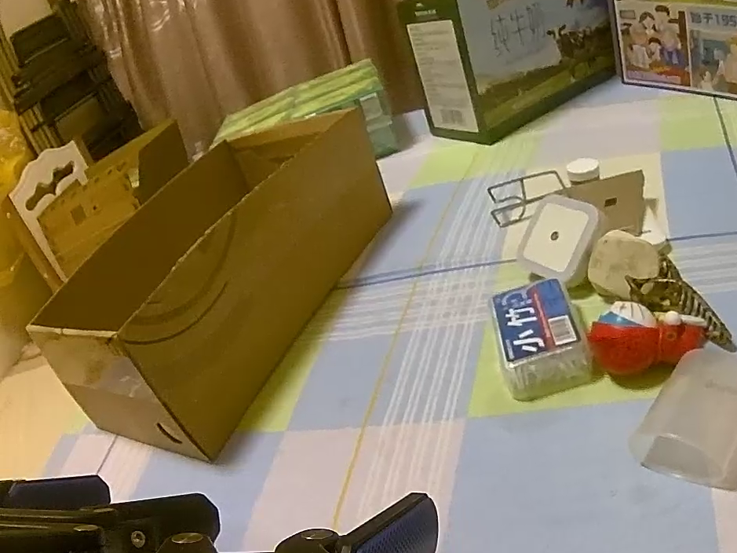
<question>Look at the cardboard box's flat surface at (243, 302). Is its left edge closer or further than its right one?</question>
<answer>closer</answer>
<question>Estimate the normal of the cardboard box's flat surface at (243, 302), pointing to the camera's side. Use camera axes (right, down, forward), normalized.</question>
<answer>[0.81, 0.01, -0.59]</answer>
